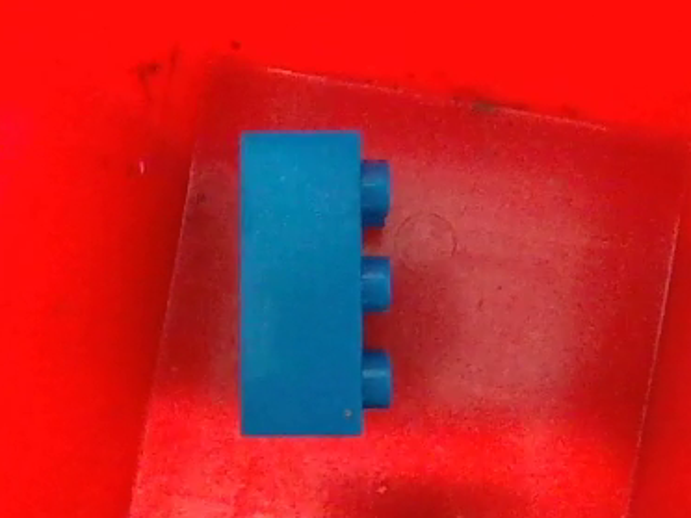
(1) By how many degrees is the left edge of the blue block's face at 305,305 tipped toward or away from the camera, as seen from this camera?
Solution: Away from the camera by 5 degrees
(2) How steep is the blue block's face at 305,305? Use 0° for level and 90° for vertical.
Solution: 2 degrees
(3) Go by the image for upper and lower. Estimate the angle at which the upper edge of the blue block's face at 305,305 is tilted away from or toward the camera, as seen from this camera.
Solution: Away from the camera by 1 degree
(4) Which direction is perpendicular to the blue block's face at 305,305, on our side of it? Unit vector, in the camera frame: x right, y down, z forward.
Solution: x=-0.04, y=-0.09, z=-1.00
